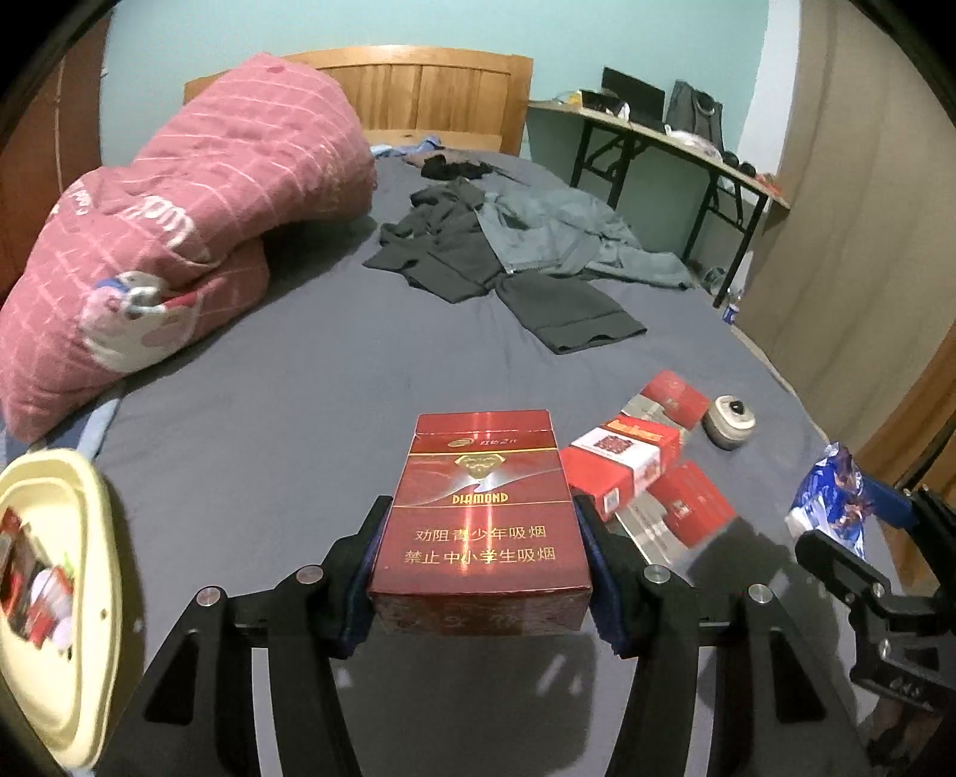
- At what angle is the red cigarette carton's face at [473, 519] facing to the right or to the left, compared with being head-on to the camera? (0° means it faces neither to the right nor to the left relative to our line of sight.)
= left by 7 degrees
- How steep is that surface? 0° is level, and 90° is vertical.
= 22 degrees
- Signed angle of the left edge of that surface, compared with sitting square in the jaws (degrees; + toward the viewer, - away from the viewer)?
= -5
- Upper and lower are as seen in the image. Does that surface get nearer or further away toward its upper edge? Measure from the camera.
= further away
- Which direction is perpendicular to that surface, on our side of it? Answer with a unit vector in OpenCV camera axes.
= x=-0.08, y=-0.91, z=-0.42
